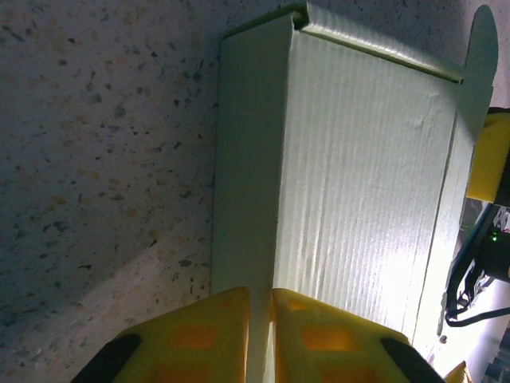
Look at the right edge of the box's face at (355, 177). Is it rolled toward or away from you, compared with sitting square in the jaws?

Away from me

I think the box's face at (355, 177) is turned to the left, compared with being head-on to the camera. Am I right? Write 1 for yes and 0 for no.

0

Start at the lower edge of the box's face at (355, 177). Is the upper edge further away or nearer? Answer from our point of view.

Nearer

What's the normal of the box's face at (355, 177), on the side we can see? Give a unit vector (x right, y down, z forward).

x=0.58, y=0.21, z=-0.79

